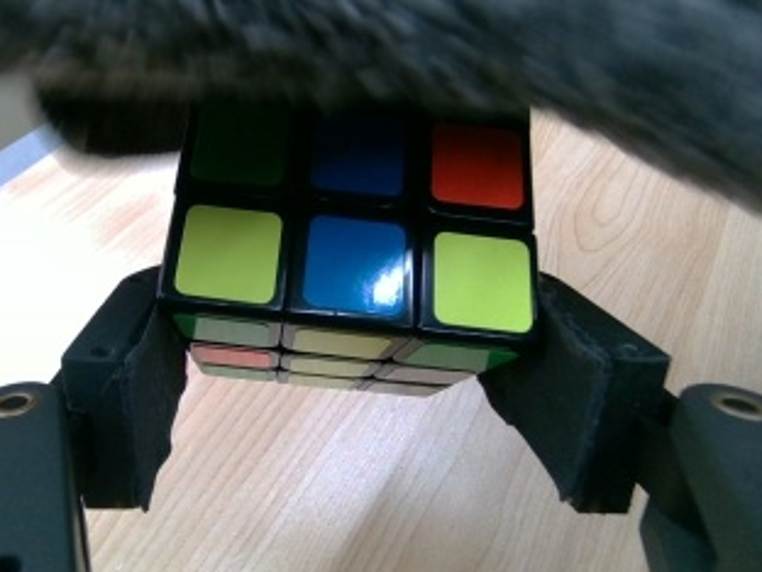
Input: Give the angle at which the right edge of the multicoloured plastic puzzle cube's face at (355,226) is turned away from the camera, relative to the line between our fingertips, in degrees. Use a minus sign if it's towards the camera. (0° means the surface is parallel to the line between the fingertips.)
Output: 1
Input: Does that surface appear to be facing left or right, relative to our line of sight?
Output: Right.
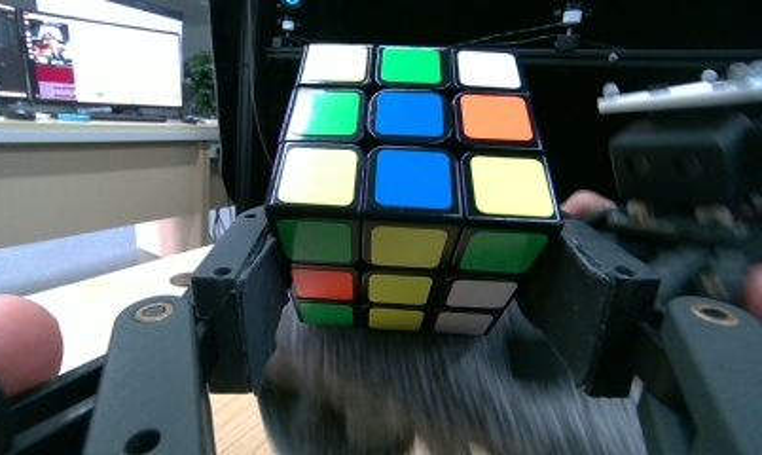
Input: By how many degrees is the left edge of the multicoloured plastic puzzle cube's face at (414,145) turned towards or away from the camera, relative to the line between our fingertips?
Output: 1° away from the camera.
